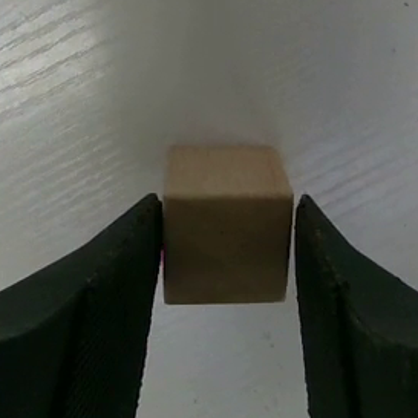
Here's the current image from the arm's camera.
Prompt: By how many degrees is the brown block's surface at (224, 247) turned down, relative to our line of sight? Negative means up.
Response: 31

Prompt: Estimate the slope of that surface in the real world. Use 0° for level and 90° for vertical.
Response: 1 degree.

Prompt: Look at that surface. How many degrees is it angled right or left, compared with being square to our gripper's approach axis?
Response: Right by 6 degrees.

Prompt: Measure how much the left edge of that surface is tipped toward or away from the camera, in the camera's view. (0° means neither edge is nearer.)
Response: Toward by 3 degrees.

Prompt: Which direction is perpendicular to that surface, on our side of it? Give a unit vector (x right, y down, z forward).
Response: x=0.03, y=0.46, z=-0.89

